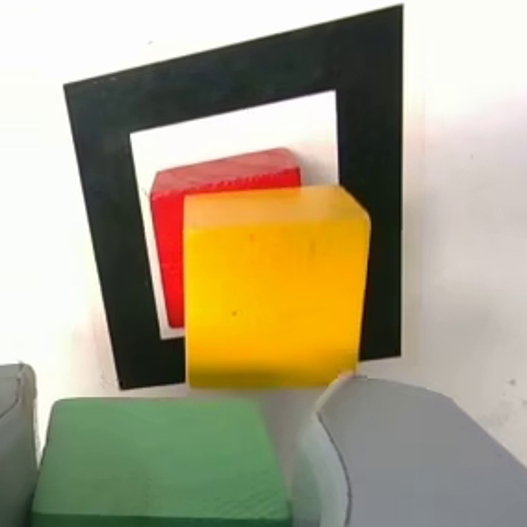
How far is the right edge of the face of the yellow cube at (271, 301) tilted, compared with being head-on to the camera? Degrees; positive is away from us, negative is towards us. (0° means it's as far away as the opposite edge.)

6

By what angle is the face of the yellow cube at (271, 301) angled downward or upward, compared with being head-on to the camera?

down by 17 degrees

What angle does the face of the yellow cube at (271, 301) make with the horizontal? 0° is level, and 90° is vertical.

1 degree

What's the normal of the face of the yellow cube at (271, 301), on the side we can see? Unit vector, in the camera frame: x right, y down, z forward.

(0.08, 0.25, -0.96)

